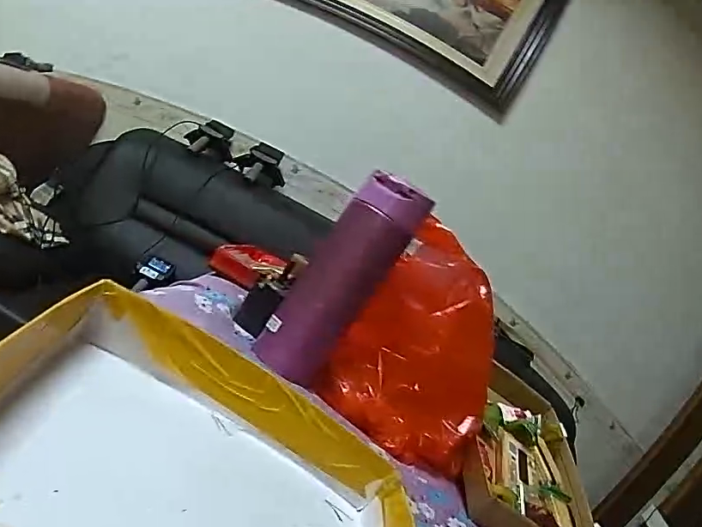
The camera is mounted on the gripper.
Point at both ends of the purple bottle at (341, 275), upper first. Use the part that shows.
(401, 178) and (278, 375)
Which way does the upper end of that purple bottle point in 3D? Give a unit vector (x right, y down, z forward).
(0.53, -0.84, 0.06)
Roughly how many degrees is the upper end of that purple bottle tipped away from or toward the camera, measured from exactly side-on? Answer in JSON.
{"direction": "away", "degrees": 2}
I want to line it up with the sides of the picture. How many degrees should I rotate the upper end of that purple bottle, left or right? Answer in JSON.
{"turn": "left", "degrees": 32}
